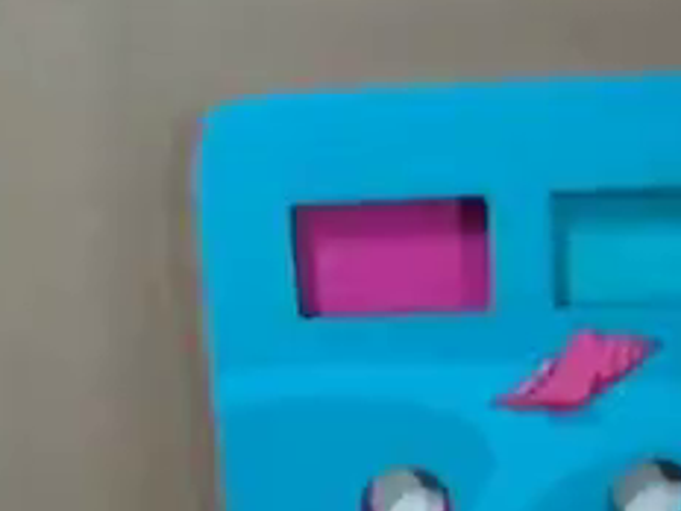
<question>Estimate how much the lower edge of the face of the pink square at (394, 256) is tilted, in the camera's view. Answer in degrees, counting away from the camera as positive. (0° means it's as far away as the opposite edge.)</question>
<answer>-3</answer>
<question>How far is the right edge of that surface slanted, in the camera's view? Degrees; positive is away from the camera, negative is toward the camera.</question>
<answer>-7</answer>
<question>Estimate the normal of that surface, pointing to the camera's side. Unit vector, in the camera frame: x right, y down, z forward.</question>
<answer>(-0.16, -0.05, -0.99)</answer>
